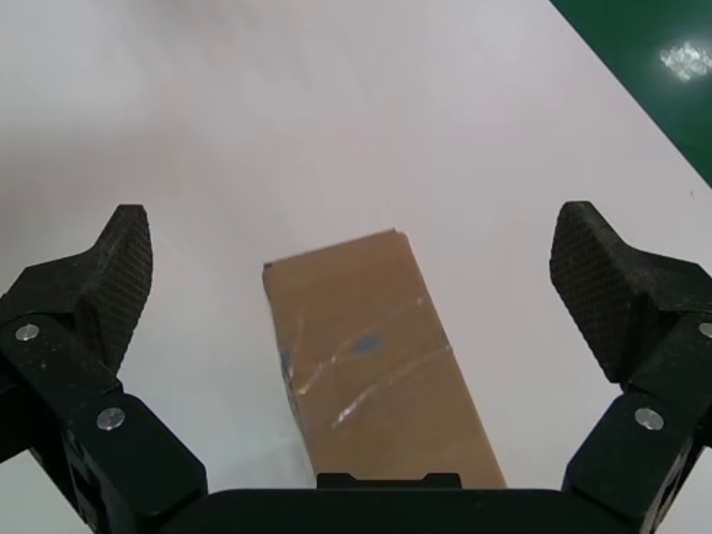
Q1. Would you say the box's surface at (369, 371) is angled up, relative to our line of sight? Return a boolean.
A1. True

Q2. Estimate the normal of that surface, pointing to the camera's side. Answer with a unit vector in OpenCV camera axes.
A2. (-0.01, -0.44, -0.90)

